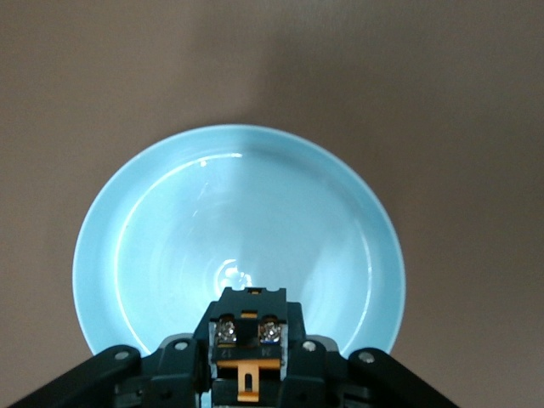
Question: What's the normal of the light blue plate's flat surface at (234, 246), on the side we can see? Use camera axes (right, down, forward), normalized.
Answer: (-0.01, 0.18, -0.98)

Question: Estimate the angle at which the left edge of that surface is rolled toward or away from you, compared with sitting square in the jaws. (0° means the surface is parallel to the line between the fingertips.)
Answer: 0°.

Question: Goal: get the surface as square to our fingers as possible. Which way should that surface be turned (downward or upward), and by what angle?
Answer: Turn it 6° up.

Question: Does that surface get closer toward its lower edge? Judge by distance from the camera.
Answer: Nope.

